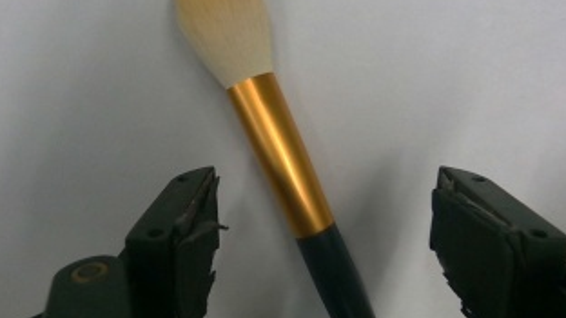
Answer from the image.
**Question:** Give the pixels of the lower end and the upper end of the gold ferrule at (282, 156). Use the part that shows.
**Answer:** (317, 233) and (247, 78)

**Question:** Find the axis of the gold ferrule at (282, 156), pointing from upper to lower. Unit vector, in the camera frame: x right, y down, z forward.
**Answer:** x=0.41, y=0.91, z=0.04

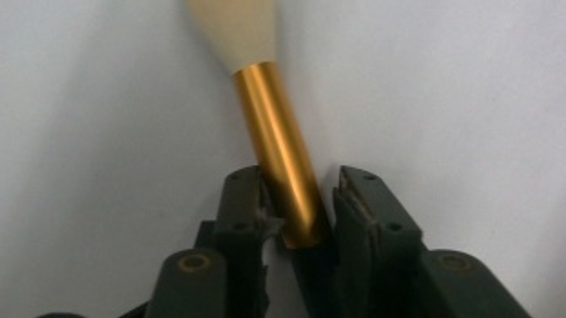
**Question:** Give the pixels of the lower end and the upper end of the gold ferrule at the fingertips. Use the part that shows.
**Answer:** (312, 245) and (251, 65)

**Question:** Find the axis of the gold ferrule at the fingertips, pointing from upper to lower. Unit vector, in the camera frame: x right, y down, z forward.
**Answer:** x=0.32, y=0.95, z=-0.01

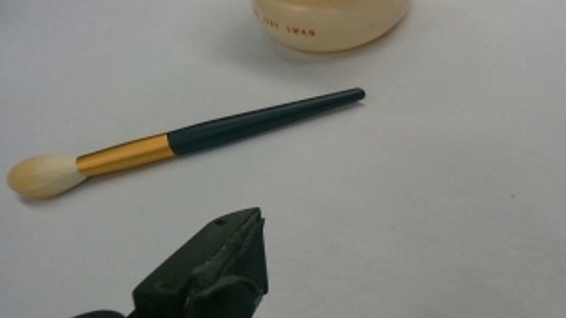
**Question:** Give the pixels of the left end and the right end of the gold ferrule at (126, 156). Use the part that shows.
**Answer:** (78, 168) and (169, 144)

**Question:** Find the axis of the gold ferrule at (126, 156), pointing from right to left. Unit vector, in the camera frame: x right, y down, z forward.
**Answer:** x=-0.96, y=0.28, z=0.10

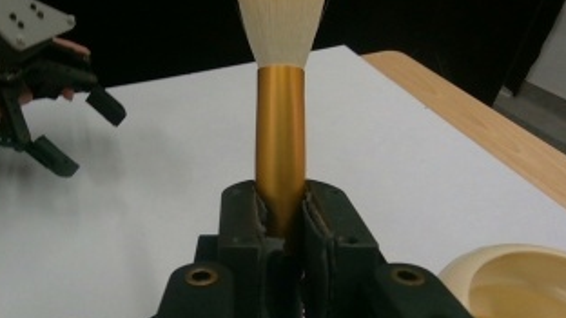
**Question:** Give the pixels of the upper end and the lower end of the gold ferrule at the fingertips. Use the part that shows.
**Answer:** (279, 65) and (282, 244)

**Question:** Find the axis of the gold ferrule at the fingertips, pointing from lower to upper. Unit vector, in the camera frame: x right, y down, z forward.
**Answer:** x=-0.02, y=-1.00, z=0.02

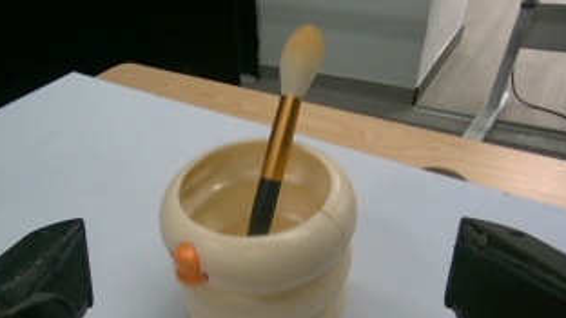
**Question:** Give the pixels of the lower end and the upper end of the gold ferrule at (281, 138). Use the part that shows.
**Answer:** (270, 179) and (292, 96)

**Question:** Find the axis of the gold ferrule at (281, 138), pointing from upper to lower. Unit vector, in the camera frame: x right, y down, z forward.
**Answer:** x=-0.25, y=0.97, z=0.06

